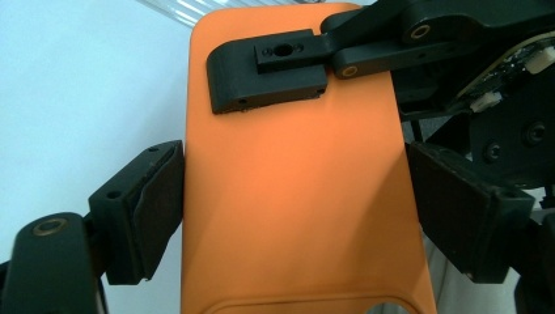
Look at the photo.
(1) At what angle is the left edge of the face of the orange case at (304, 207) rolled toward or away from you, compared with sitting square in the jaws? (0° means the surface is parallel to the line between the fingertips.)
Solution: 0 degrees
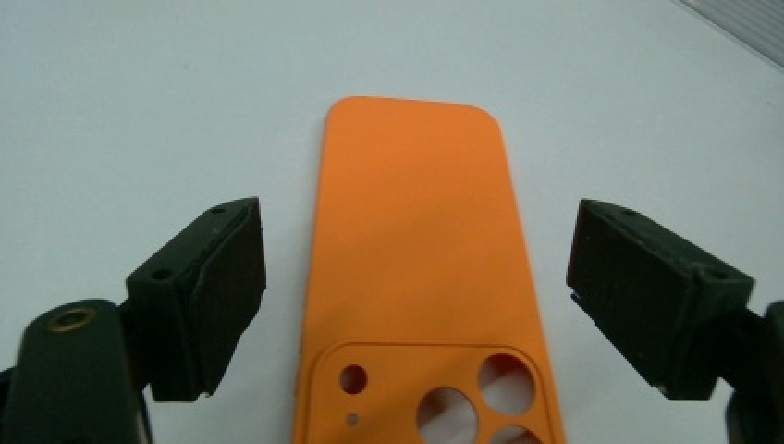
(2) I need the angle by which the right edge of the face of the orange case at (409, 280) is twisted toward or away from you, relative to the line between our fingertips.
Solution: away from me by 7 degrees
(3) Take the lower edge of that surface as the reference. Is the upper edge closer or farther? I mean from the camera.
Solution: farther
